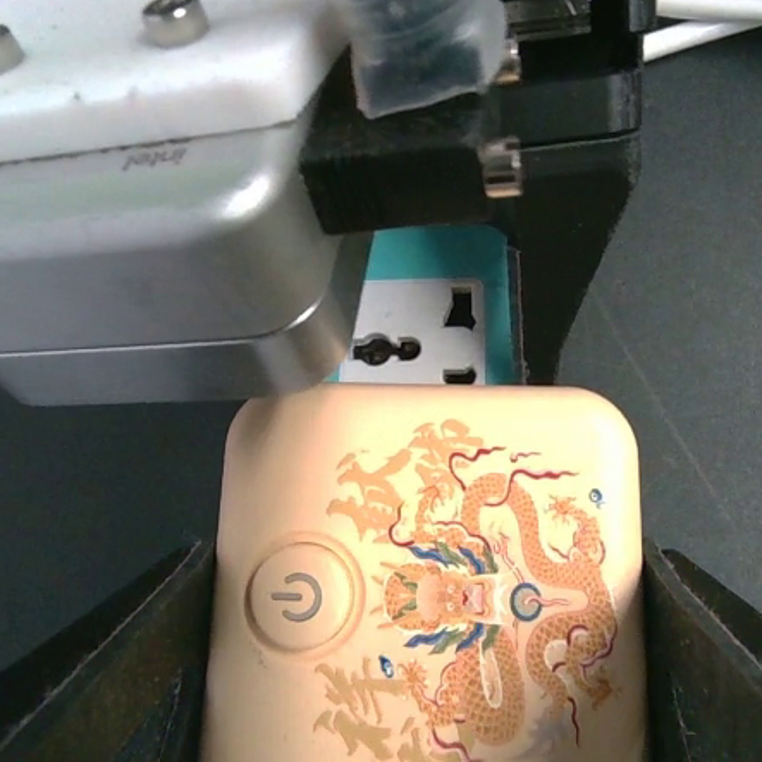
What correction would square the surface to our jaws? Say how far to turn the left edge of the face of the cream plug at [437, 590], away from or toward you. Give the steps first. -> Normal (right, down, forward): x=-0.07, y=-0.22, z=-0.97
Line between the fingertips: x=1.00, y=0.01, z=-0.08
Result: 0 degrees
